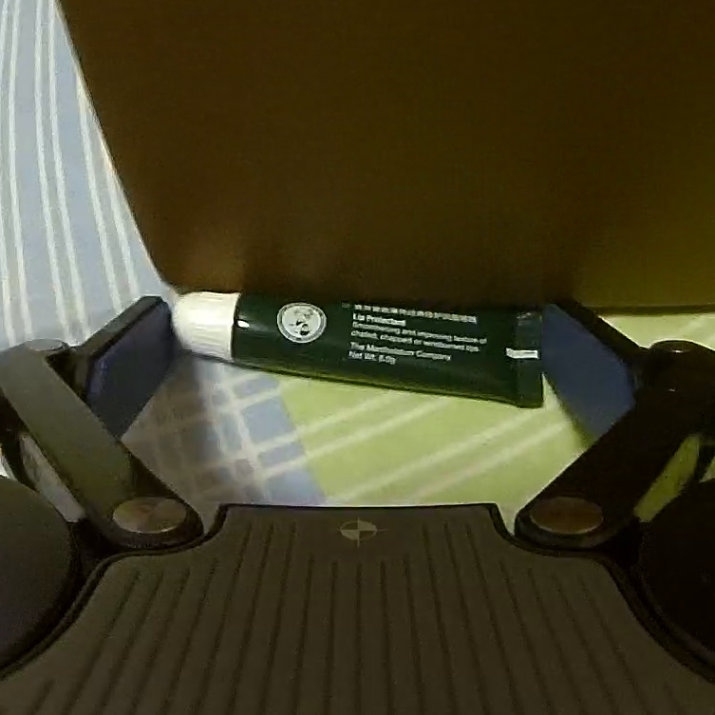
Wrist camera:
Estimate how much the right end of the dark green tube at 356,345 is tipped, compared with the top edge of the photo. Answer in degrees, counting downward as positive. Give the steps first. Ends: right 548,360; left 166,319
Result: 6
